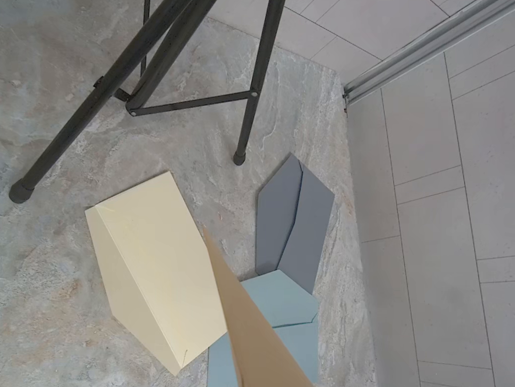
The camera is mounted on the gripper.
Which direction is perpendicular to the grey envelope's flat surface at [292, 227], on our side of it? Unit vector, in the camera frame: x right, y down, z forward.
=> [0.63, -0.25, -0.74]
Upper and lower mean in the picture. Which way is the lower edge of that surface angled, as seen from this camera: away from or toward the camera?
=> Toward
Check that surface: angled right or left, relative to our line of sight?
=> Right
